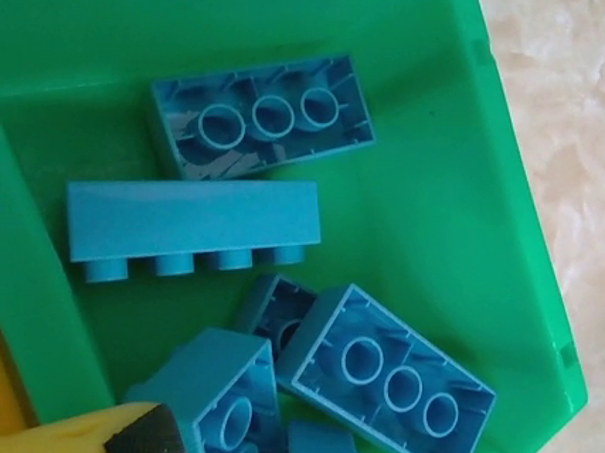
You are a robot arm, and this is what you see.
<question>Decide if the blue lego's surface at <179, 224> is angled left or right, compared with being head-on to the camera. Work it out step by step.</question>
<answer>Normal (right, down, forward): x=0.39, y=-0.09, z=-0.92
Result: right</answer>
